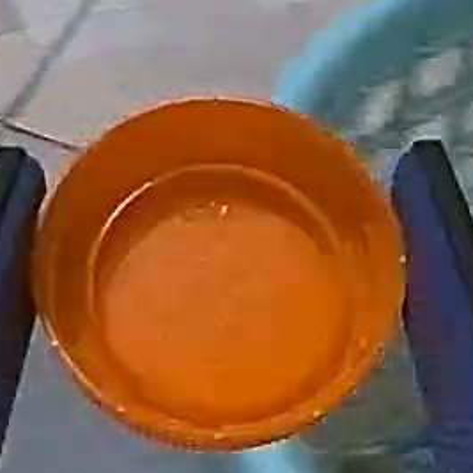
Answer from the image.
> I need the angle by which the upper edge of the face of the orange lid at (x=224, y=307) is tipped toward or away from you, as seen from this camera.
10° away from me
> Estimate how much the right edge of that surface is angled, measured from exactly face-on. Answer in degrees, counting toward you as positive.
-2
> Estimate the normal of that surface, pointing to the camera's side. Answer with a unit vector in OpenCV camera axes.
x=0.05, y=-0.24, z=-0.97
